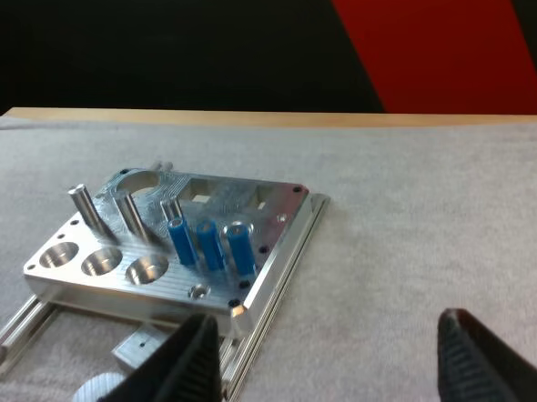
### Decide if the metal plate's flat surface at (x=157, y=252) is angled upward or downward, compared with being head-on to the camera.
upward

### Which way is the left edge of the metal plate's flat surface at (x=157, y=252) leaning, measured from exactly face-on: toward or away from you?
away from me

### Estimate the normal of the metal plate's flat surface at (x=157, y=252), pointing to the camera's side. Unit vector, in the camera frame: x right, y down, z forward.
[-0.17, -0.78, -0.60]

